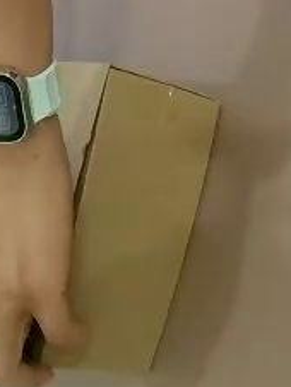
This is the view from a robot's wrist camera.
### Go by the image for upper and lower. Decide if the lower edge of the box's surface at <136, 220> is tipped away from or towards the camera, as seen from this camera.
away

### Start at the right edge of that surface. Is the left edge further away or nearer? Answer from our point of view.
nearer

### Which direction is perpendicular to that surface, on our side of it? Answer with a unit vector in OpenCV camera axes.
x=0.55, y=0.20, z=-0.81

